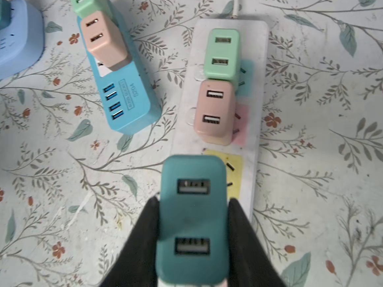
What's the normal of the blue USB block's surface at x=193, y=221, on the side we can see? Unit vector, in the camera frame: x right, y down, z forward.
x=-0.06, y=-0.11, z=-0.99
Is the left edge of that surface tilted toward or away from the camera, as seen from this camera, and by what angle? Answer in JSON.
{"direction": "away", "degrees": 3}
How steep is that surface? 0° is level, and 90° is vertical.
10°
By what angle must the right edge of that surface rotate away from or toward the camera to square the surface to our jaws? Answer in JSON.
{"turn": "away", "degrees": 3}
